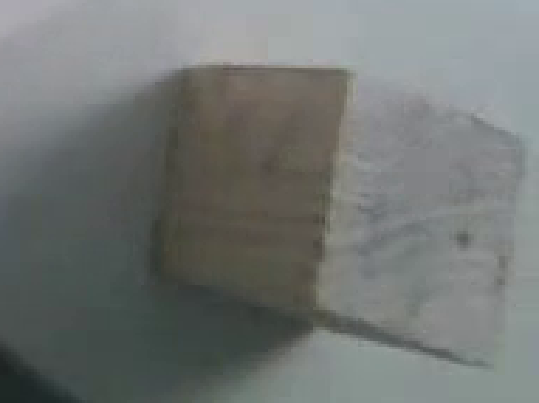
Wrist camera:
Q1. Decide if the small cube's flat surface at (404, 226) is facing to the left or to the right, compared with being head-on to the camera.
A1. Right.

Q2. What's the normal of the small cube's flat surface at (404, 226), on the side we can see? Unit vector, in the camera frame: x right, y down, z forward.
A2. x=0.65, y=0.07, z=-0.76

